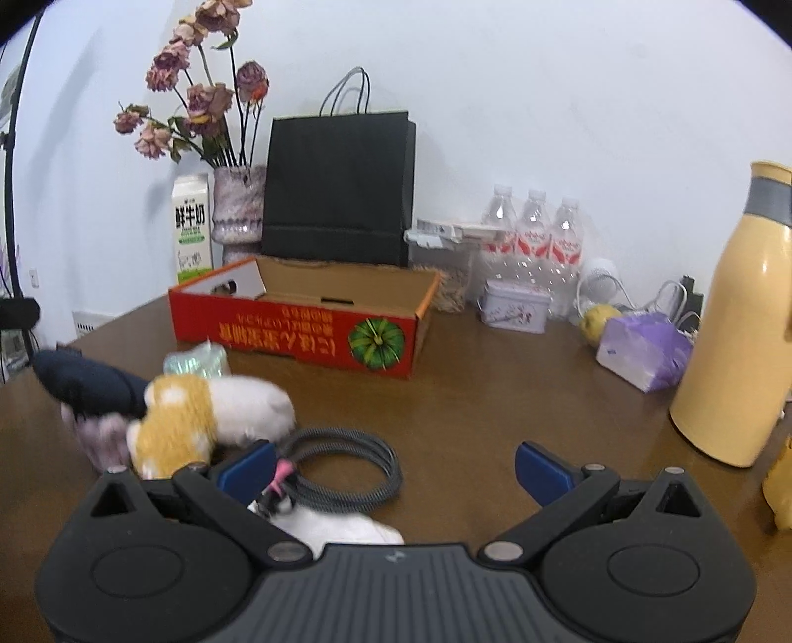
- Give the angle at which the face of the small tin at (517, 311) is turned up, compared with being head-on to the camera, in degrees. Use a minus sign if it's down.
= -14
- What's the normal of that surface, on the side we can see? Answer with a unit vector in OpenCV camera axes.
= [-0.14, 0.26, -0.95]
